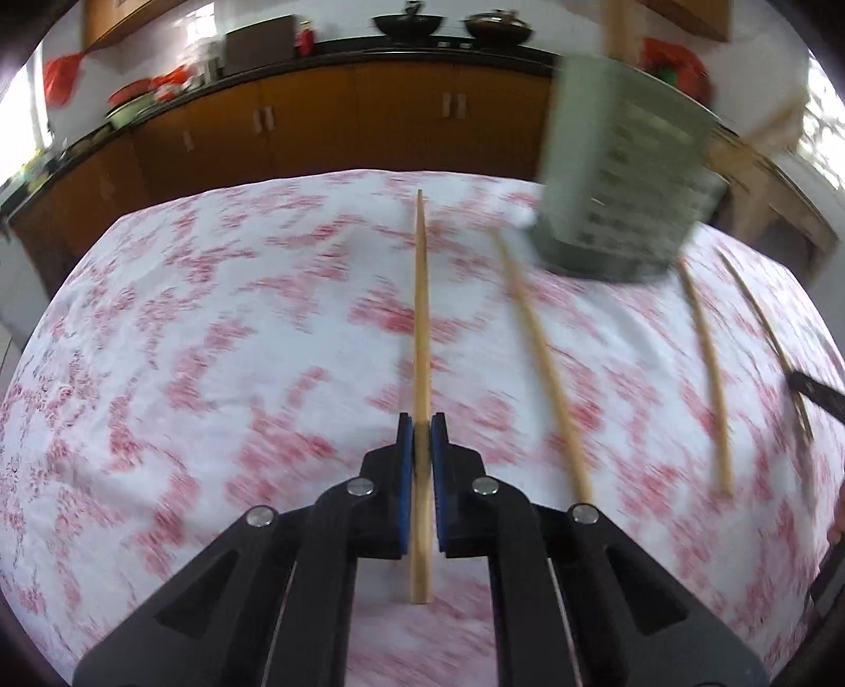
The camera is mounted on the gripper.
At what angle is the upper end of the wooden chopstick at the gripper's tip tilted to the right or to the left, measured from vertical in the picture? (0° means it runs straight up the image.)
0°.

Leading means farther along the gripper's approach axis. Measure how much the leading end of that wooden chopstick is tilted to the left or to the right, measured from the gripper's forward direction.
0°.

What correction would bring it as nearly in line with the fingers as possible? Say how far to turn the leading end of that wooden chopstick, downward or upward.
Turn it down by 36°.

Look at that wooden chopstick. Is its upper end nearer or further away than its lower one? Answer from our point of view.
Further away.

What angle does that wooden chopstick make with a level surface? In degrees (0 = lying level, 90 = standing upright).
0°.

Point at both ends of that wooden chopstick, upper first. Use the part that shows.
(421,189) and (423,603)

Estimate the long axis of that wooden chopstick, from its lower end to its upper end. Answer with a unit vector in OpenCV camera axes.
x=-0.01, y=-0.78, z=0.62

